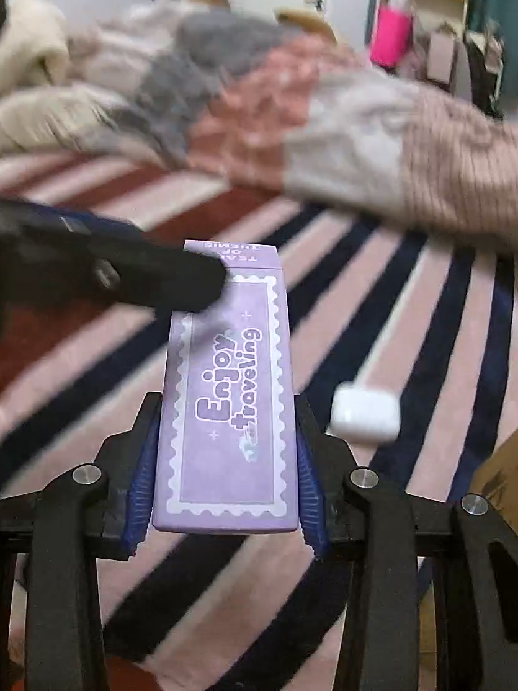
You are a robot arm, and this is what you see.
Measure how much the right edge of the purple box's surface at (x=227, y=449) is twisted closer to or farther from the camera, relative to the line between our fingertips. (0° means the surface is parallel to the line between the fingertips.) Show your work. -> Normal (right, down, forward): [0.08, -0.49, -0.87]
Line between the fingertips: [0.99, 0.00, 0.11]
Result: 0°
